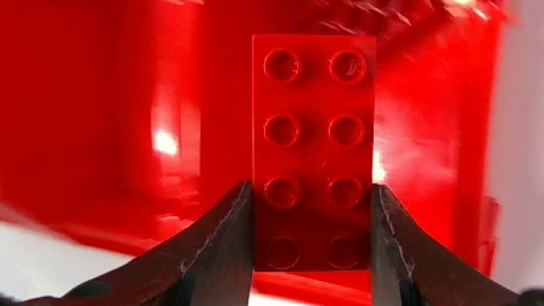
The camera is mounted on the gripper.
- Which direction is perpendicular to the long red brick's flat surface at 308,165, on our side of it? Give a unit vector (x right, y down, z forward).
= [-0.11, 0.12, -0.99]
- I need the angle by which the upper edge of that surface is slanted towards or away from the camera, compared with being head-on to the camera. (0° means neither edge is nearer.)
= 8° towards the camera
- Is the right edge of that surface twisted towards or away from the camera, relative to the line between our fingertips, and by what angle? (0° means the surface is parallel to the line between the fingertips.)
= 1° away from the camera
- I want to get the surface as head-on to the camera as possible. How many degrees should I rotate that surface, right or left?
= turn it 2° right
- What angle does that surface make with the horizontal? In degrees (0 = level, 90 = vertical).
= 23°
